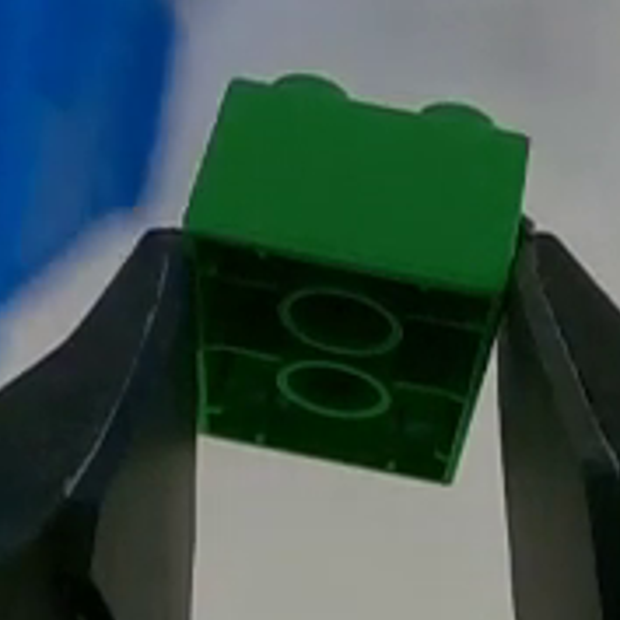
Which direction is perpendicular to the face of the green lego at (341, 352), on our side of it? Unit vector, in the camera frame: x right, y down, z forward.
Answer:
x=-0.19, y=0.84, z=-0.51
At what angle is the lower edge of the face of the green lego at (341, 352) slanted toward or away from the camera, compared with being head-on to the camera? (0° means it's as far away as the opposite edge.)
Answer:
60 degrees away
